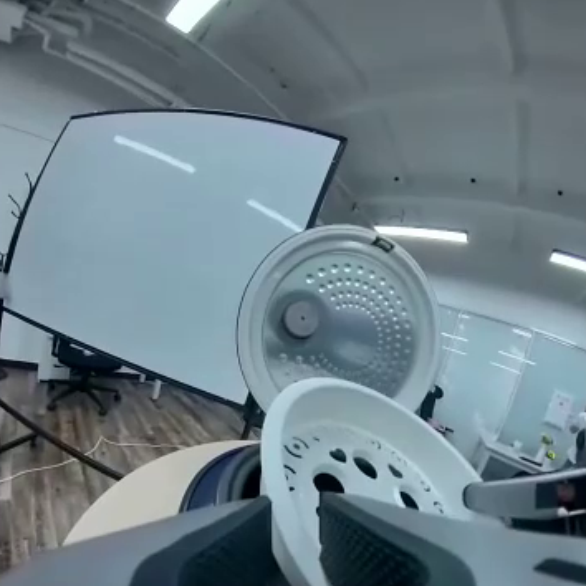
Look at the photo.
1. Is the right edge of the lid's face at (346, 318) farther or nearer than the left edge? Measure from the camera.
Farther
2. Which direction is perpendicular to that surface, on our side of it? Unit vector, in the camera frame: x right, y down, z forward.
(0.24, -0.15, -0.96)
